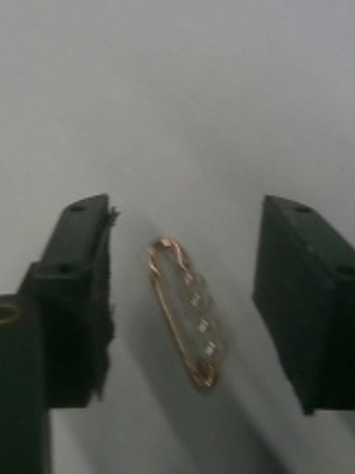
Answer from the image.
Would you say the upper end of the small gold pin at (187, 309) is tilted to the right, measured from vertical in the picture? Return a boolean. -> false
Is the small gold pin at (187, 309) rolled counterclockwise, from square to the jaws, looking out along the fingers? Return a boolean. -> true
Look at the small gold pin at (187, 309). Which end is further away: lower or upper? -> upper
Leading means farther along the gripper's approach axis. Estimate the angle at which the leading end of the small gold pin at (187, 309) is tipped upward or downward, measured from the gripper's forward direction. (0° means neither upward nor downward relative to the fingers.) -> 43° up
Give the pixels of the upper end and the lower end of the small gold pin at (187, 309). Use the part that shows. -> (158, 237) and (218, 385)
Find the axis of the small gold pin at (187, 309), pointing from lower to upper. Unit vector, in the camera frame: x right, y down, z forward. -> [-0.36, -0.85, 0.38]
